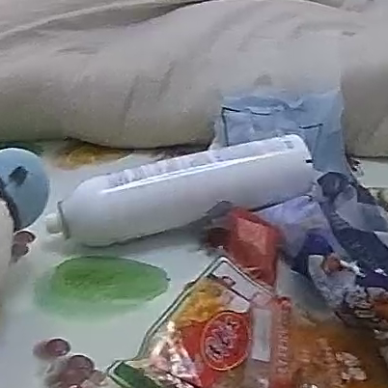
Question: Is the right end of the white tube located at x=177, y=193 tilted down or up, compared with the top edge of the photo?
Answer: up

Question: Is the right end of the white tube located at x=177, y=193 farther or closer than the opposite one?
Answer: farther

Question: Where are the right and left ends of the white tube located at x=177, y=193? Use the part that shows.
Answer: x=312, y=161 and x=44, y=228

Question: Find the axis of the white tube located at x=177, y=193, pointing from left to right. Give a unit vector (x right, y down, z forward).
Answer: x=0.95, y=-0.23, z=0.21

